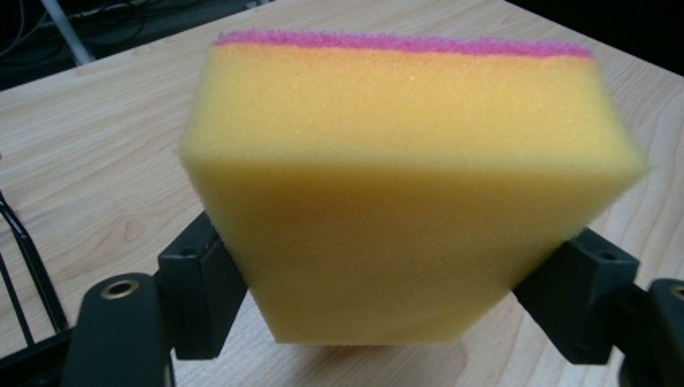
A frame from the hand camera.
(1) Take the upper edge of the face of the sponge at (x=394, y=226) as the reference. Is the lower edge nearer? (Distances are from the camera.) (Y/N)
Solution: N
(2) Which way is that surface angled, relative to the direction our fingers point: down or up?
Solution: down
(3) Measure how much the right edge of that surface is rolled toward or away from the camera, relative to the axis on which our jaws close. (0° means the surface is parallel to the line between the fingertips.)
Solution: 0°
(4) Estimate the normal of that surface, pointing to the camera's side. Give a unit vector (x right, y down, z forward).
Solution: (0.00, 0.81, -0.59)
